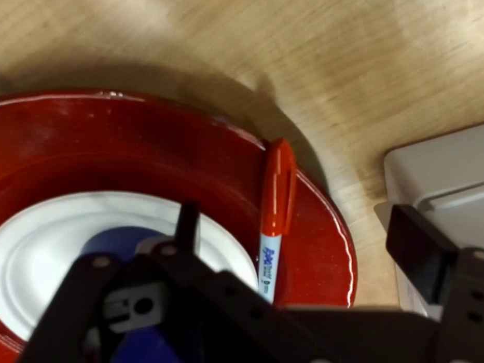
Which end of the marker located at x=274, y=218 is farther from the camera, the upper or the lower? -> The lower end.
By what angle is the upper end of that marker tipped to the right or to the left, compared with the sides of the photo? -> To the right by 7°.
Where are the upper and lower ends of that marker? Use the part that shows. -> x=284, y=139 and x=264, y=301
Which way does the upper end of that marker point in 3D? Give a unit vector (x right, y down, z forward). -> [0.04, -0.78, -0.62]
